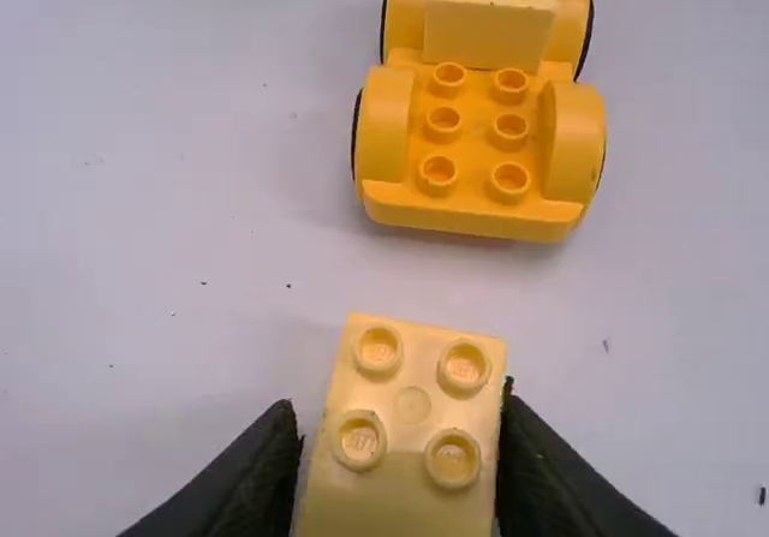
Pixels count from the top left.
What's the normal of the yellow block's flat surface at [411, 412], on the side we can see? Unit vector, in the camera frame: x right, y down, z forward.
[-0.04, -0.39, -0.92]
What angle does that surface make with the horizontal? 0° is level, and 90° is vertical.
4°.
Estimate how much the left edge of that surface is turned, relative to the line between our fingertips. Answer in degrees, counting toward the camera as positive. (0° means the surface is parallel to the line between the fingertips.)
-1
